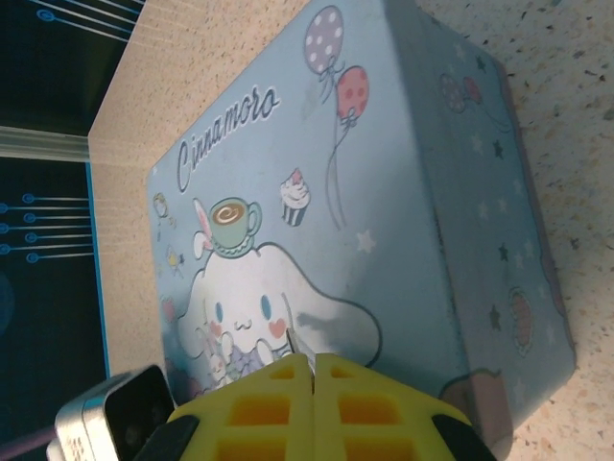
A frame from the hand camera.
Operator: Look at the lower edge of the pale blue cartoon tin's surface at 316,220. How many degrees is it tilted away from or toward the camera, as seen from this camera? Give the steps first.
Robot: Normal (right, down, forward): [-0.73, 0.01, -0.68]
Result: 1 degree toward the camera.
